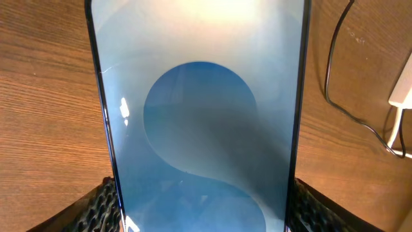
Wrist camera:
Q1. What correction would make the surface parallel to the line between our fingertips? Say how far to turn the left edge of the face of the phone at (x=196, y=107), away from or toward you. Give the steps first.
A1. Normal (right, down, forward): [-0.01, 0.26, -0.97]
Line between the fingertips: [1.00, 0.01, 0.00]
Result: 0°

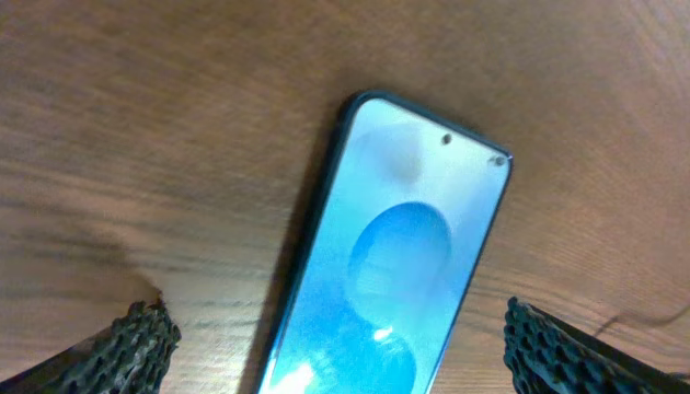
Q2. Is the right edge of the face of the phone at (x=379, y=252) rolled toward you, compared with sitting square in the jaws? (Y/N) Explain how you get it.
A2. Normal (right, down, forward): [0.44, 0.25, -0.86]
Line between the fingertips: [1.00, 0.01, 0.01]
Result: N

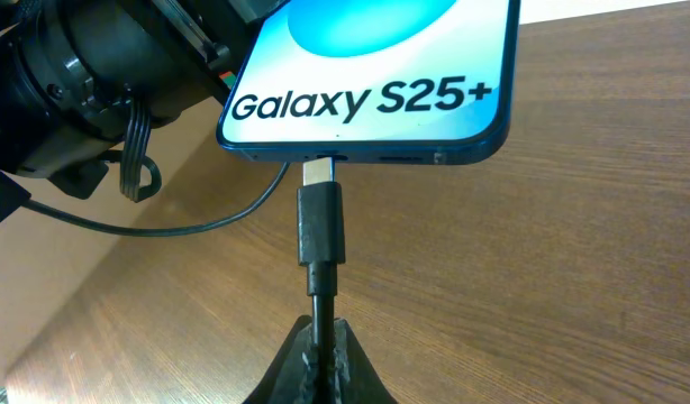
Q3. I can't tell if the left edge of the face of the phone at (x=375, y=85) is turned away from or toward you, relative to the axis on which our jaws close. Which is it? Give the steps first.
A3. Normal (right, down, forward): [-0.35, -0.38, -0.85]
Line between the fingertips: [1.00, 0.01, 0.04]
Result: away

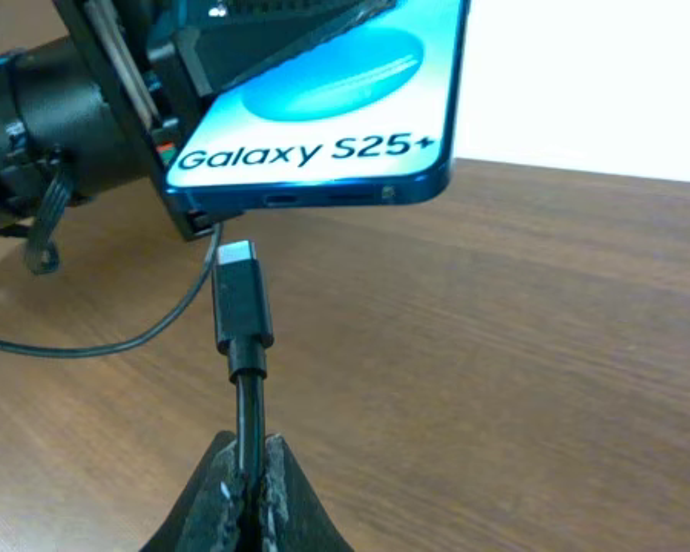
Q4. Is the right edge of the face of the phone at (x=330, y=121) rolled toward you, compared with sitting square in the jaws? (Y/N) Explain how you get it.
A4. Normal (right, down, forward): [-0.19, -0.63, -0.76]
Line between the fingertips: [0.99, 0.01, 0.17]
Result: Y

